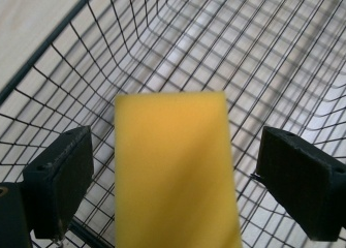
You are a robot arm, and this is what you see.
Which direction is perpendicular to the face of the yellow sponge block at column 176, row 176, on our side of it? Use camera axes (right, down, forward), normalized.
x=0.07, y=-0.22, z=-0.97

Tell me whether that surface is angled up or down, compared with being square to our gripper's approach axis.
Up

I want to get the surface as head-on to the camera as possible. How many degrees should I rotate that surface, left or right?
Turn it 5° left

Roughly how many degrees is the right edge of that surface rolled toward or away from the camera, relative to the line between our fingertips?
0°

